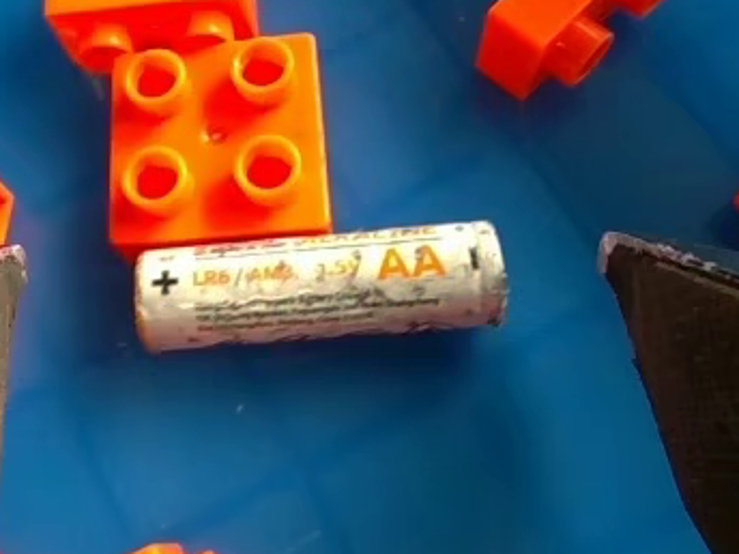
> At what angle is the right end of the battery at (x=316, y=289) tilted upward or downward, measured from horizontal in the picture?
5 degrees up
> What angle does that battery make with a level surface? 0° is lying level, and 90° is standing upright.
2 degrees
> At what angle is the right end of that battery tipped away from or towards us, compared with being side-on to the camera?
0 degrees
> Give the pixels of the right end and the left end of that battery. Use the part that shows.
(x=505, y=272) and (x=135, y=304)
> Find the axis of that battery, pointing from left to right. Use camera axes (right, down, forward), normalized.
(0.99, -0.09, 0.06)
